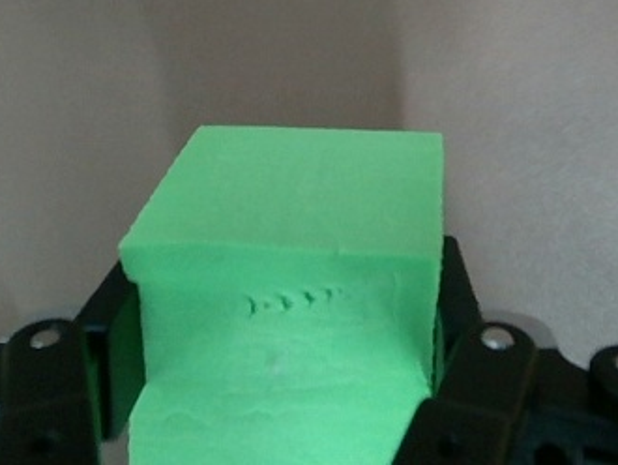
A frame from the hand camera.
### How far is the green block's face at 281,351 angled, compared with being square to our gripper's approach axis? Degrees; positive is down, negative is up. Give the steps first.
Normal (right, down, forward): (-0.12, 0.45, -0.89)
Fingers: (0.04, -0.36, 0.93)
Result: 5

